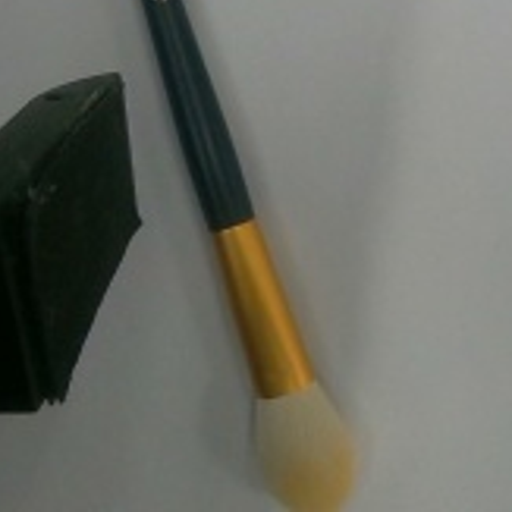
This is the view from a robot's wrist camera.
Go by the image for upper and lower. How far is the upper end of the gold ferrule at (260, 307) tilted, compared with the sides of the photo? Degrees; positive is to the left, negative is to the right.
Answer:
17
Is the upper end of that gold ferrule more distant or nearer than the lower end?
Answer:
Nearer.
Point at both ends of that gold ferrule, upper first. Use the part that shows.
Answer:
(235, 226) and (286, 393)
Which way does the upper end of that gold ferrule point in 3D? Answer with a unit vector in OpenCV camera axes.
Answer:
(-0.29, -0.94, -0.17)
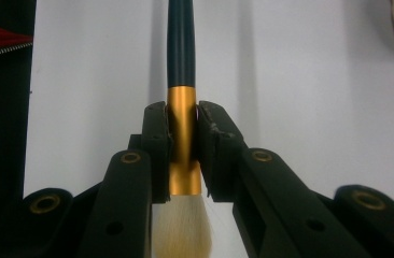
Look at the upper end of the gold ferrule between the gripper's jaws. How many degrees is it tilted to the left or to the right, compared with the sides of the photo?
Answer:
2 degrees left.
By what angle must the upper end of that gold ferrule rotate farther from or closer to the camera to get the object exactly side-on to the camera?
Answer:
Turn it 8 degrees closer to the camera.
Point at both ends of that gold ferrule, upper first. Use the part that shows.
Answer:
(181, 86) and (185, 194)
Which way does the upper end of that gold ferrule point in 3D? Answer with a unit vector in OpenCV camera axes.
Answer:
(-0.05, -0.98, 0.17)
